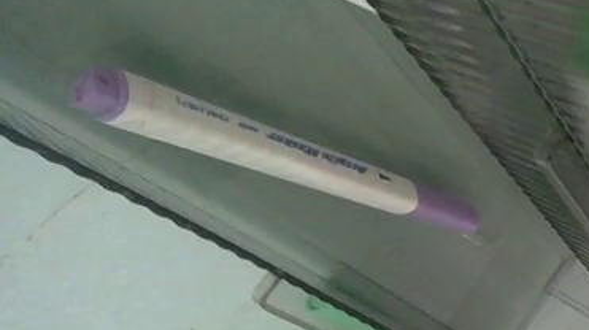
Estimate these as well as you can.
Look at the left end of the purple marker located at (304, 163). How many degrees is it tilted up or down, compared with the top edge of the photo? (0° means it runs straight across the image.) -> 19° up
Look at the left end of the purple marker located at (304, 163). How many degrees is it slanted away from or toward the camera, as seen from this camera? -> 30° toward the camera
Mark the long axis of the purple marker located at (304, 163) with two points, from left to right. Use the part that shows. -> (76, 84) and (479, 223)
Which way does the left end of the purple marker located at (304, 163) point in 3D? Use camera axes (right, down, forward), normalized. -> [-0.84, -0.29, -0.46]
